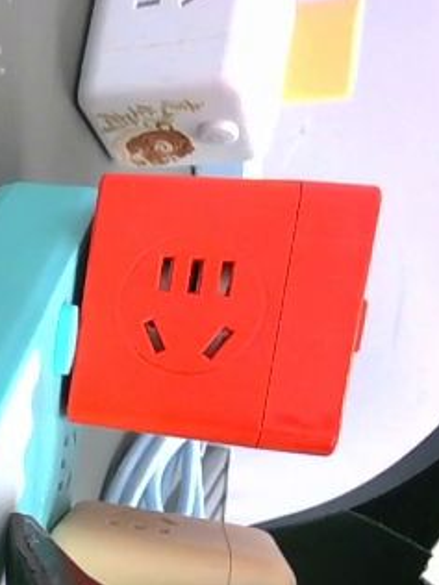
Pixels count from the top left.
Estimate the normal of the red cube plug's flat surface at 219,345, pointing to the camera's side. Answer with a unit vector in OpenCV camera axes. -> [0.07, -0.20, -0.98]
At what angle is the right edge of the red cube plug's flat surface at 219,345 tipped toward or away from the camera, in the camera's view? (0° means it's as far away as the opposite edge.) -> 4° away.
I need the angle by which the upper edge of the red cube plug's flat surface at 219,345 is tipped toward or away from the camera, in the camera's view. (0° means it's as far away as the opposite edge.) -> 8° away.
